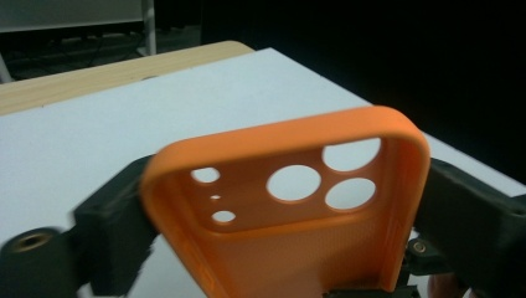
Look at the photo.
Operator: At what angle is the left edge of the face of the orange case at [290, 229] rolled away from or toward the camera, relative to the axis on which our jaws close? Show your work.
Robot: Normal (right, down, forward): x=0.05, y=0.57, z=-0.82
Line between the fingertips: x=1.00, y=0.00, z=0.00
Result: toward by 3°
